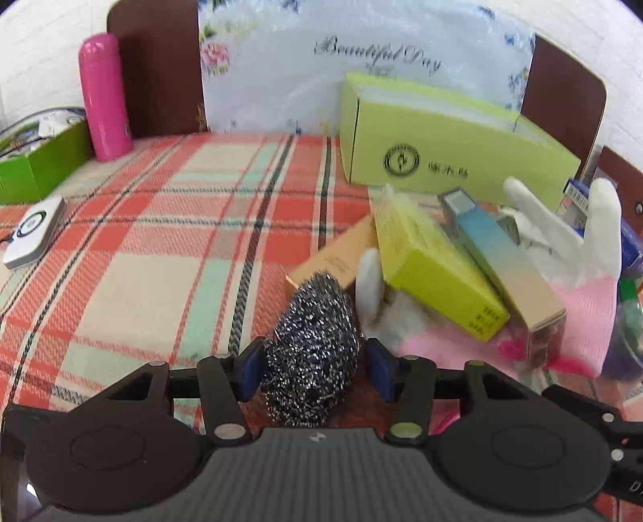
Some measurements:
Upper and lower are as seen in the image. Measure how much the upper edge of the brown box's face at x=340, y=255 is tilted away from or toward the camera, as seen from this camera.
43 degrees away
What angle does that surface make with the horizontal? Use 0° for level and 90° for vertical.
5 degrees
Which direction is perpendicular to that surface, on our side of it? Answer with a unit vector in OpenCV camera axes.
(0.03, -0.67, -0.74)
